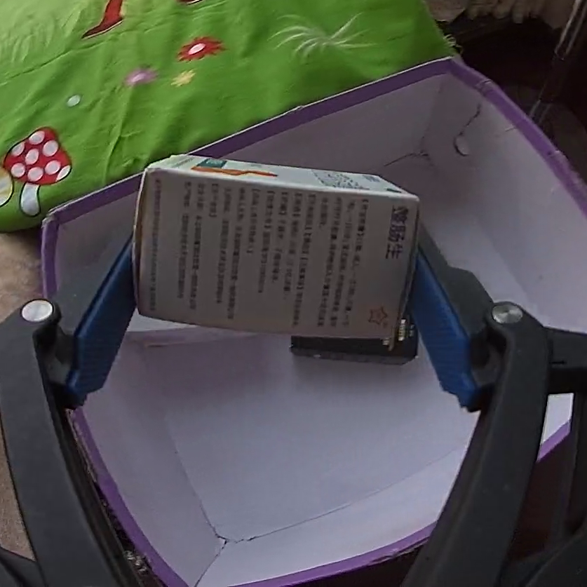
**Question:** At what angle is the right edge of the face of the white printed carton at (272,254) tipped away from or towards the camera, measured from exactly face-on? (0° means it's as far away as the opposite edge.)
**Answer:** 1 deg away from the camera

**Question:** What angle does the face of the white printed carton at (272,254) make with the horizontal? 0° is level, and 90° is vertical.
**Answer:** 40 deg

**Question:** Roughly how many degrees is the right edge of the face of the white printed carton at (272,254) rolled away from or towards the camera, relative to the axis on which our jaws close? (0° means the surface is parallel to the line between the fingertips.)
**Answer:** 1 deg away from the camera

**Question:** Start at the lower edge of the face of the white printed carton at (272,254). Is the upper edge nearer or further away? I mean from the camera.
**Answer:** Nearer

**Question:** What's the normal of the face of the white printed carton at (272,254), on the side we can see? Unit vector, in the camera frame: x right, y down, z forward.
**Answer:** (0.06, 0.39, -0.92)

